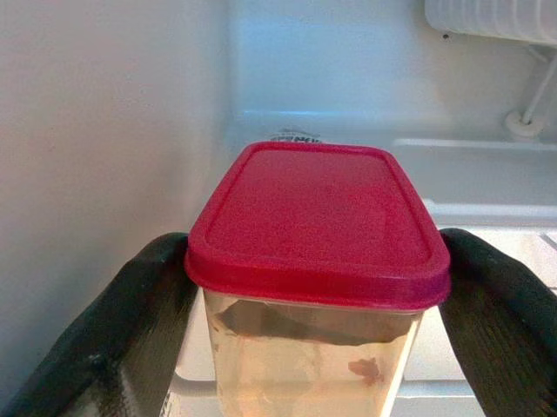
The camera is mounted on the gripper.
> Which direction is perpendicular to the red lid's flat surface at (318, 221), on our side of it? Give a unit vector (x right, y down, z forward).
[0.03, -0.87, -0.49]
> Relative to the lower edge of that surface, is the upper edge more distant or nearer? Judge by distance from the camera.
More distant
